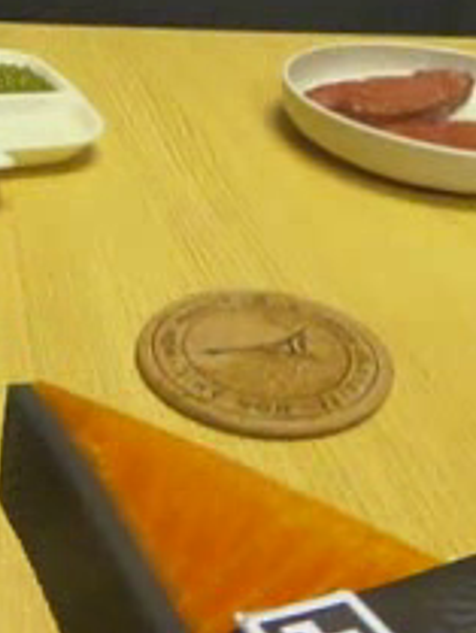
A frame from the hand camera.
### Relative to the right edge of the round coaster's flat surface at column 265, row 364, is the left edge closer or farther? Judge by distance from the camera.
Closer.

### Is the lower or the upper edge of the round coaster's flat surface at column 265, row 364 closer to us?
Lower.

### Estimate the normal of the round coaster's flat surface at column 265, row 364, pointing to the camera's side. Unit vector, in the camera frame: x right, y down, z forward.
x=0.22, y=-0.80, z=-0.56

